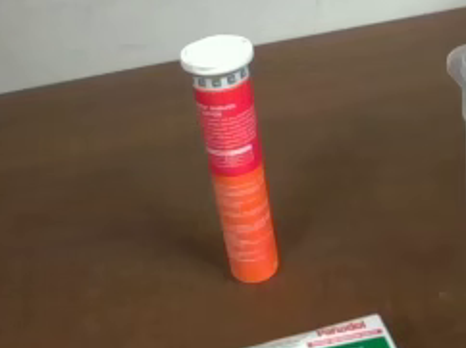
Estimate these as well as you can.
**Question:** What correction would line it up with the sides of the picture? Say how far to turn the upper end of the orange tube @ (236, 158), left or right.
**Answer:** turn it right by 11°

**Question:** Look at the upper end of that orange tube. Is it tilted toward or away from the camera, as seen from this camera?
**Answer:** toward

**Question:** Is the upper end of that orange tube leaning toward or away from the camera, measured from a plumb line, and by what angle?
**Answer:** toward by 3°

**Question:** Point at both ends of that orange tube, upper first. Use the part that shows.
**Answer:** (213, 36) and (259, 281)

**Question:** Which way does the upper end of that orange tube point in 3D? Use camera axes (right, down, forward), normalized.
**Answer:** (-0.15, -0.78, -0.60)

